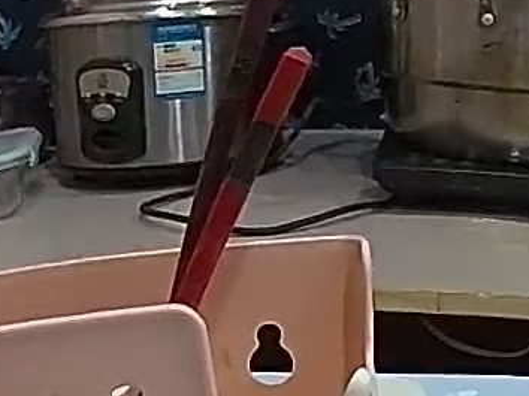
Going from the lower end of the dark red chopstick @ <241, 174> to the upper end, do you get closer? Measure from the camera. Yes.
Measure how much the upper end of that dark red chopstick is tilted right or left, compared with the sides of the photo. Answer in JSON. {"direction": "right", "degrees": 25}
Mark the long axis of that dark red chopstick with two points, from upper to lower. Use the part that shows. <303, 48> and <182, 304>
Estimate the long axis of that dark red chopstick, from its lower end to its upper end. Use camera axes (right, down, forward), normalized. [0.40, -0.87, -0.30]
